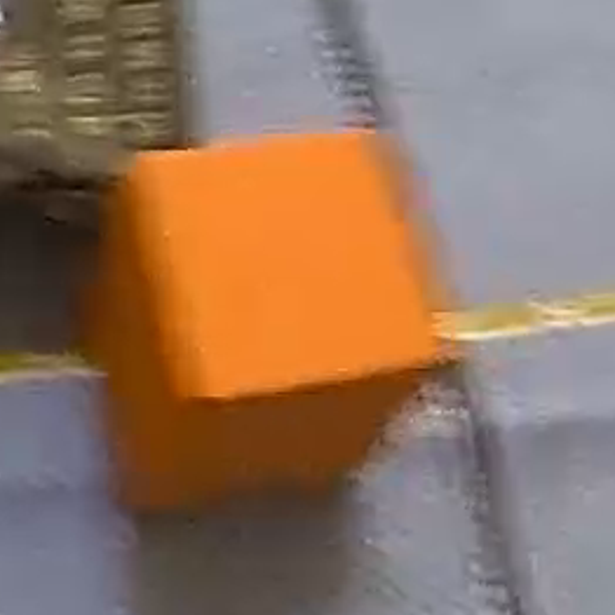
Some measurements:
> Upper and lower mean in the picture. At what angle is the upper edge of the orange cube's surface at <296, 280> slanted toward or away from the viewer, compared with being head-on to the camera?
away by 31°
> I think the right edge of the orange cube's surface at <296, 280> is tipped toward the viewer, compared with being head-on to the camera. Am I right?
no
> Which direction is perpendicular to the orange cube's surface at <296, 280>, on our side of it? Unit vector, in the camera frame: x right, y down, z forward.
x=0.29, y=-0.48, z=-0.83
